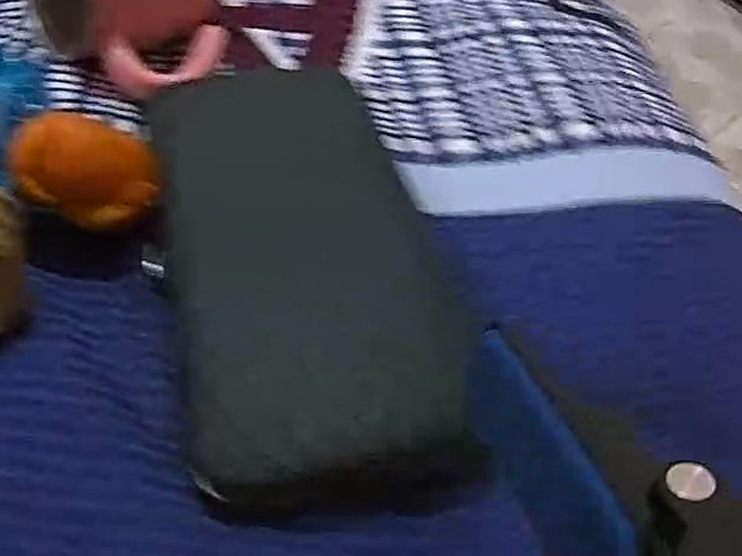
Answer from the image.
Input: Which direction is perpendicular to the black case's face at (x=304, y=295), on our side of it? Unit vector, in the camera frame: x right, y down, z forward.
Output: [0.13, -0.60, -0.79]
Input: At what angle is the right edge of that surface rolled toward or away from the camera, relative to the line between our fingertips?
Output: Toward by 4°
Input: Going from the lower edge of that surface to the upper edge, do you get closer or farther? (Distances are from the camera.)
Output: Farther
